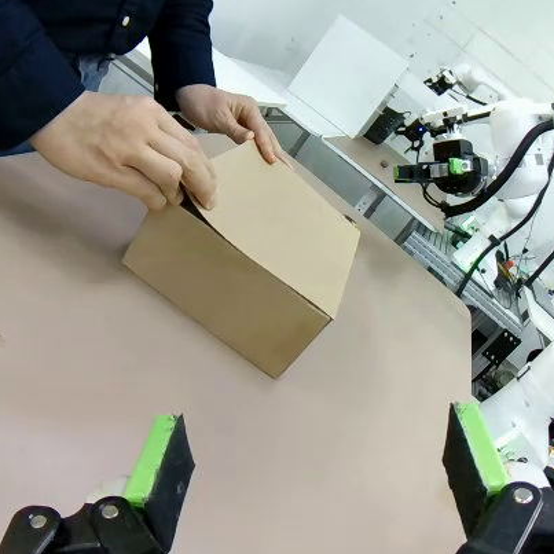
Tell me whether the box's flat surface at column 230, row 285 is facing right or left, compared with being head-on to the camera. Left
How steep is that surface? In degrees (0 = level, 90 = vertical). 89 degrees
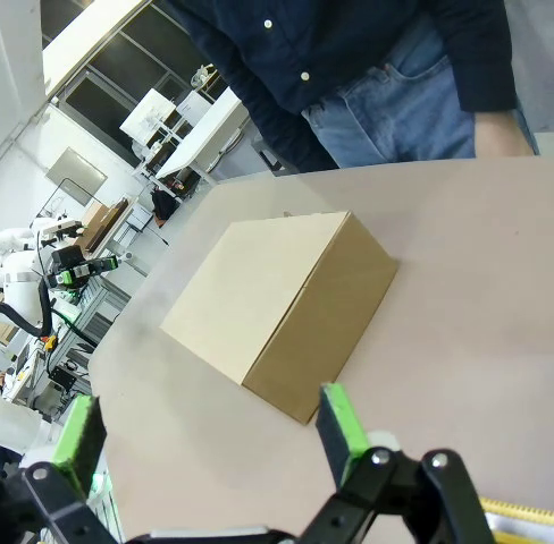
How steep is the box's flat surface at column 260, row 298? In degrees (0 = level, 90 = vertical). 2 degrees
